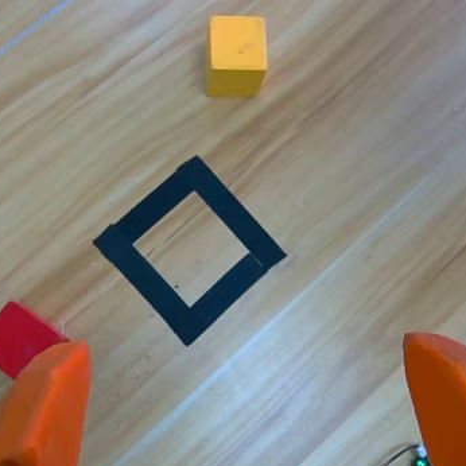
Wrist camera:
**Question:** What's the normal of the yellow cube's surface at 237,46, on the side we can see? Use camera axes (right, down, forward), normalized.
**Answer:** x=0.12, y=-0.25, z=-0.96

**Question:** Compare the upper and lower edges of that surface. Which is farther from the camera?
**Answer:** The upper edge

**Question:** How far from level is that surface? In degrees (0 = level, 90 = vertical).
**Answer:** 1 degree

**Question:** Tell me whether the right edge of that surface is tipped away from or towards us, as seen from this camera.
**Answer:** Away

